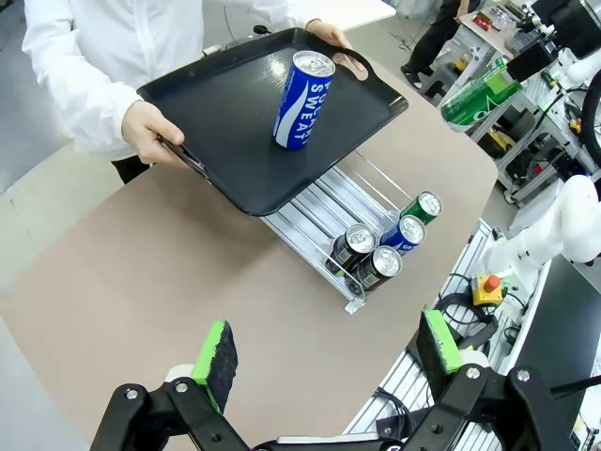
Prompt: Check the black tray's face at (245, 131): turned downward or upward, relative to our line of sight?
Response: Up.

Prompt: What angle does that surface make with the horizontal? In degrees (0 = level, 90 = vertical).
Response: 1°.

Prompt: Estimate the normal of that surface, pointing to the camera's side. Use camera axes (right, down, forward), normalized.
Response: (0.23, -0.43, -0.87)

